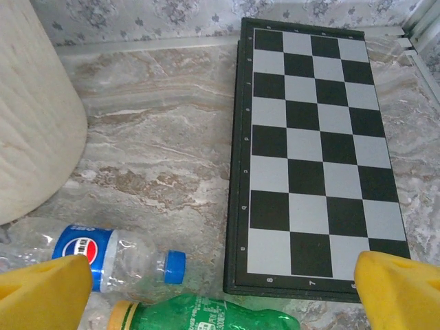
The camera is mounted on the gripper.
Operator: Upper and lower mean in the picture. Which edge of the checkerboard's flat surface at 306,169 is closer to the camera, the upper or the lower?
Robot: Lower
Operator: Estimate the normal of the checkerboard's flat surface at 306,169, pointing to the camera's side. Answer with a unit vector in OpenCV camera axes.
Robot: x=0.07, y=-0.40, z=-0.91
